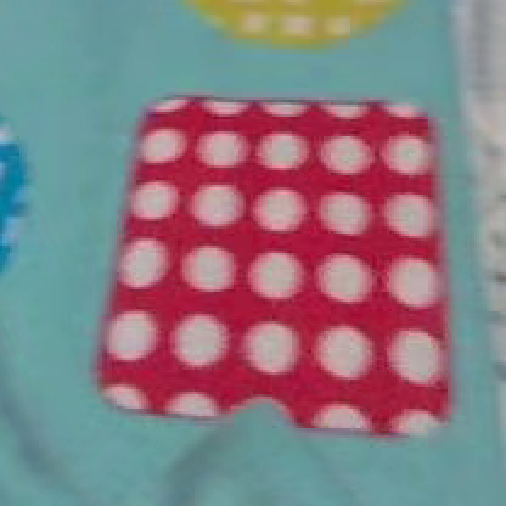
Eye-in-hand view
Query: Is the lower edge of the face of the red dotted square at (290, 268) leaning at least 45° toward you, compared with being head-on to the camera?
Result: No
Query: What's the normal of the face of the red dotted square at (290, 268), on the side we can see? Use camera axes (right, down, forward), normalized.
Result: x=-0.02, y=-0.45, z=-0.89
